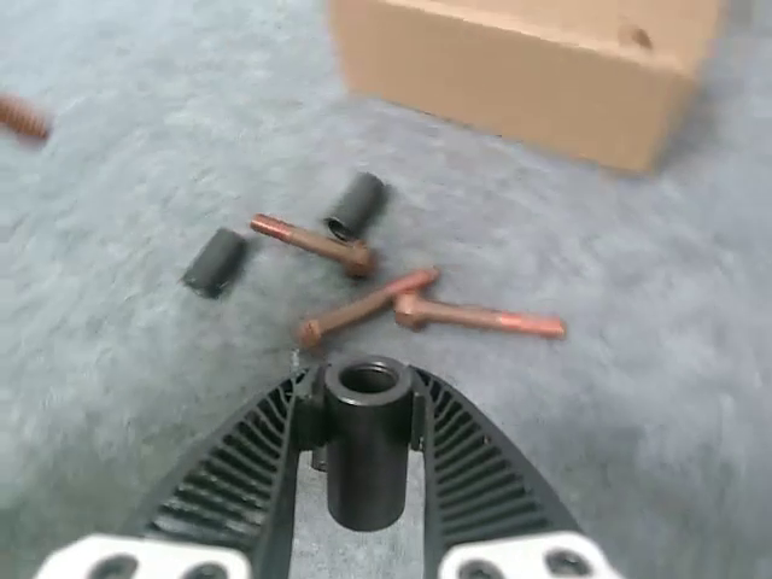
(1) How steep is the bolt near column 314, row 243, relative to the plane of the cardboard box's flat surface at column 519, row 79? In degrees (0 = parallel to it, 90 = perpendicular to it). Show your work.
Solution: Ends: right column 375, row 265; left column 252, row 219
Axis, left to right (right, down, forward): (0.84, 0.33, -0.44)
Other normal: (-0.50, 0.79, -0.37)
Result: 0 deg
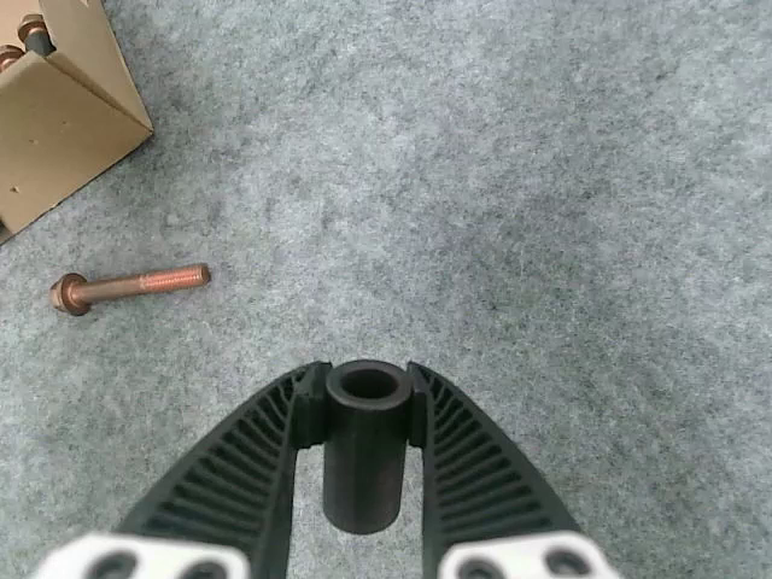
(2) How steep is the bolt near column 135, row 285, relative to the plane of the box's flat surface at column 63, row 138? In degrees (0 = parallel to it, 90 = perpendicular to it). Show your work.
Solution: Ends: right column 210, row 272; left column 51, row 299
Axis, left to right (right, down, forward): (0.97, -0.14, -0.21)
Other normal: (0.46, 0.84, -0.29)
Result: 23 deg
